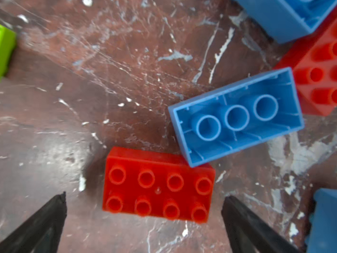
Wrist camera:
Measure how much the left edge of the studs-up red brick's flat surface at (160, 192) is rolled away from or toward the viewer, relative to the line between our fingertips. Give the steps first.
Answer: Normal (right, down, forward): [0.14, 0.15, -0.98]
Line between the fingertips: [0.99, -0.01, 0.17]
Result: 1° away from the viewer.
